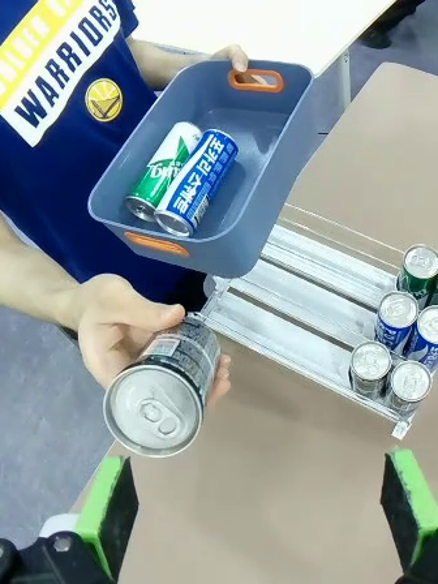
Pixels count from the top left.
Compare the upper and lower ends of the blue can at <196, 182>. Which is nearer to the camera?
The lower end.
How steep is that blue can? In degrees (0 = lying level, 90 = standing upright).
1 degree.
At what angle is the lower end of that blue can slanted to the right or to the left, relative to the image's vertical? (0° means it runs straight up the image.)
To the left by 31 degrees.
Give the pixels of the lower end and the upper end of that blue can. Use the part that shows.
<167, 231> and <226, 134>
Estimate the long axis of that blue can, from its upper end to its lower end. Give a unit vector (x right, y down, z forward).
[-0.43, 0.86, -0.28]
